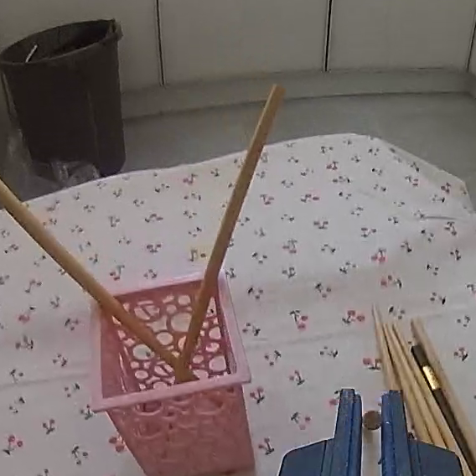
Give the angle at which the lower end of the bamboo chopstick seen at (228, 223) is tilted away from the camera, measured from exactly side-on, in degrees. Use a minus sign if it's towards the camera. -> 4
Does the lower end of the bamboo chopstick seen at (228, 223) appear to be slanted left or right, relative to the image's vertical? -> Left.
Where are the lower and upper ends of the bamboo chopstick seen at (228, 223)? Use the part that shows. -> (184, 363) and (280, 86)
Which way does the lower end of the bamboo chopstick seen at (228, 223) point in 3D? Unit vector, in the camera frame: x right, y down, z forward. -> (-0.32, 0.94, 0.08)
